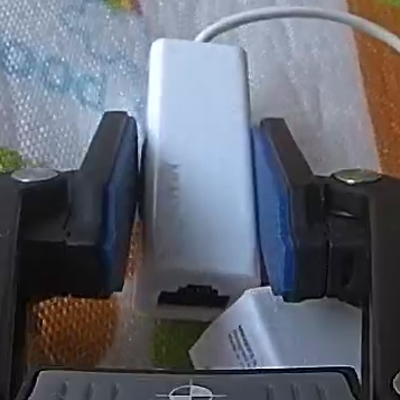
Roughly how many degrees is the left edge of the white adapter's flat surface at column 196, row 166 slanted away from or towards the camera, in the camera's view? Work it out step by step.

Normal (right, down, forward): (0.06, -0.53, -0.85)
Result: 4 degrees towards the camera

